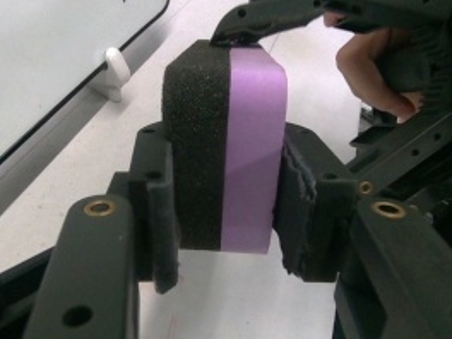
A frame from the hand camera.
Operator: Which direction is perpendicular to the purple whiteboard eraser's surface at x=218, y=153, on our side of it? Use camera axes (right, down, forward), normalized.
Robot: [0.01, 0.23, -0.97]
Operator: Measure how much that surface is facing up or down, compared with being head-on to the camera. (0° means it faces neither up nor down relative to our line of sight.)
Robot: 11 degrees down.
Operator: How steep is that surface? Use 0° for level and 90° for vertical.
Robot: 56 degrees.
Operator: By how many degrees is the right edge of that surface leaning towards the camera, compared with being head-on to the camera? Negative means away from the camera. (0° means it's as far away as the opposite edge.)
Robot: 0
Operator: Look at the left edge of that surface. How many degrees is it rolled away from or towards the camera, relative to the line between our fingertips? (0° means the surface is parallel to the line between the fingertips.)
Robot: 3 degrees away.
